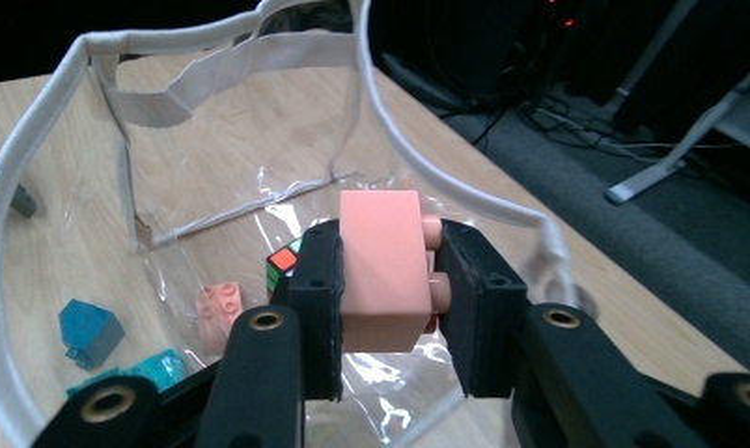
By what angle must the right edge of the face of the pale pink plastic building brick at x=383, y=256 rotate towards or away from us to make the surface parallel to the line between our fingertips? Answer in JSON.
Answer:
{"turn": "towards", "degrees": 1}
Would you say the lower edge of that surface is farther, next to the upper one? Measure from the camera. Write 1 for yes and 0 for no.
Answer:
0
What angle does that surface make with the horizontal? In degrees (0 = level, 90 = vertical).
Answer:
10 degrees
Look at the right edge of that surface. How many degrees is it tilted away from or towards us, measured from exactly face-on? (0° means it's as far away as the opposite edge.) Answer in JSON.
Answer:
{"direction": "away", "degrees": 5}
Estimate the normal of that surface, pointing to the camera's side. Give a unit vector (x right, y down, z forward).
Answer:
x=0.06, y=-0.55, z=-0.83
